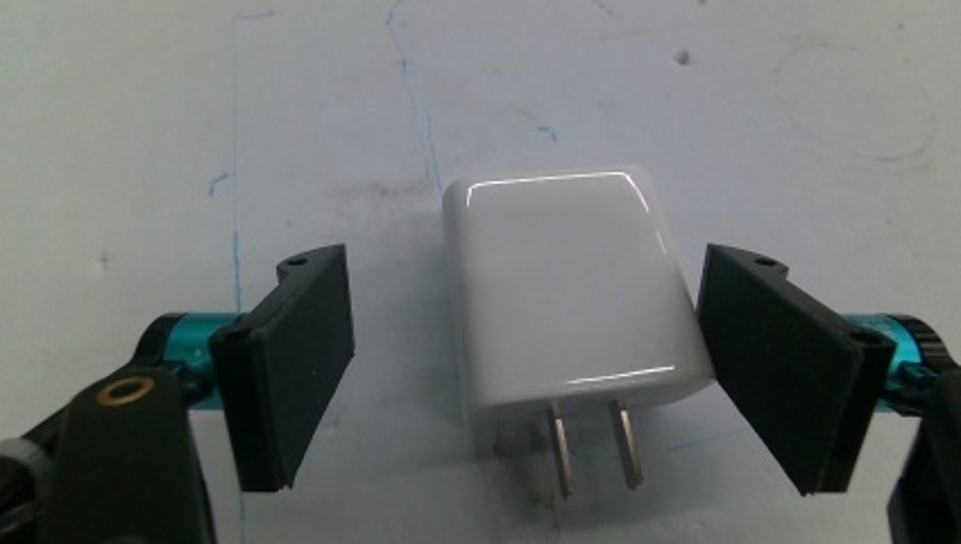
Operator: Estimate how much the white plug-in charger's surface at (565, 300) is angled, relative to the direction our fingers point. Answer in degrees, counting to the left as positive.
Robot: -3
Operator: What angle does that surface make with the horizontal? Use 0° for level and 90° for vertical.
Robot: 1 deg
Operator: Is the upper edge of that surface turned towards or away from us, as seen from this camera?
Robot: away from us
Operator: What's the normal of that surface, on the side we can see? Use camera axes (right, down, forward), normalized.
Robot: [0.04, -0.42, -0.91]
